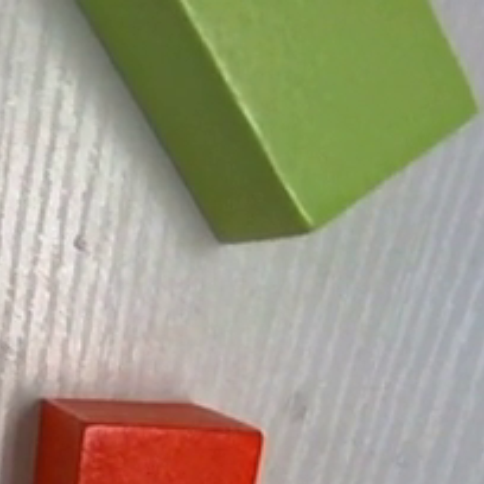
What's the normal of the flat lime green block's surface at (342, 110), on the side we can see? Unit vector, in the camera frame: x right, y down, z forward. x=0.39, y=0.03, z=-0.92
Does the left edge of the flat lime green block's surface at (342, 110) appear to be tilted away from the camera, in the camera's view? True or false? false
